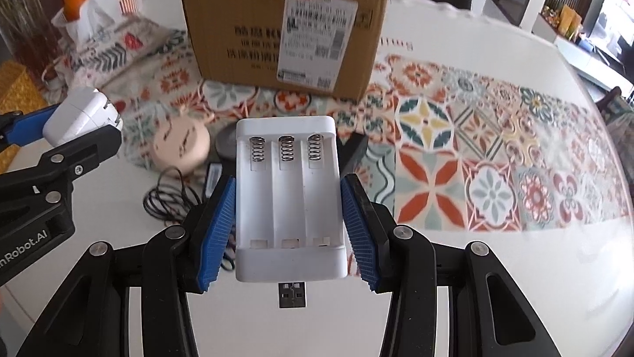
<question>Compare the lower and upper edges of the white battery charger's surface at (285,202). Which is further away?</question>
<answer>the upper edge</answer>
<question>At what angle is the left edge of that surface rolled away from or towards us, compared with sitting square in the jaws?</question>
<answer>0 deg</answer>
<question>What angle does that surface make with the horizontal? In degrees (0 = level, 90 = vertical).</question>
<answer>10 deg</answer>
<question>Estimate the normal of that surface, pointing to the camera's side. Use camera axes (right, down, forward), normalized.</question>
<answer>(0.09, -0.30, -0.95)</answer>
